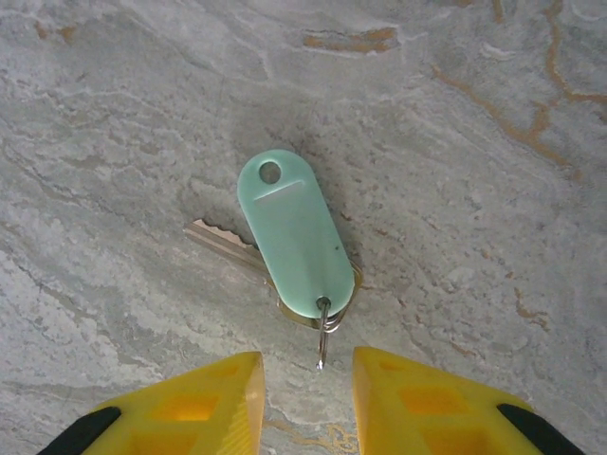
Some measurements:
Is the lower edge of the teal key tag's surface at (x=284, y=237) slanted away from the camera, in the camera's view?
Yes
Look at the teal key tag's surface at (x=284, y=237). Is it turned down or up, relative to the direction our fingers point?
Up
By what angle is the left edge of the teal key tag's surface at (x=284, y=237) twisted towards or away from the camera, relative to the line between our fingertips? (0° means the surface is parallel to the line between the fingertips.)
Away from the camera by 3°
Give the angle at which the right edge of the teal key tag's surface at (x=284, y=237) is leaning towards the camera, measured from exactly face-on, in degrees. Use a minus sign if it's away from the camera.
6
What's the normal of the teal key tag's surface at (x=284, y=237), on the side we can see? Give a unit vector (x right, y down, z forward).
(-0.05, 0.12, -0.99)
